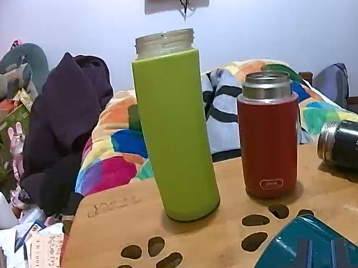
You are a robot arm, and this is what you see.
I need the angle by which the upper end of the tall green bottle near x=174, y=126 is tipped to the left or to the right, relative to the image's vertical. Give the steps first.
Ends: upper x=165, y=32; lower x=195, y=219
Result: 9 degrees left
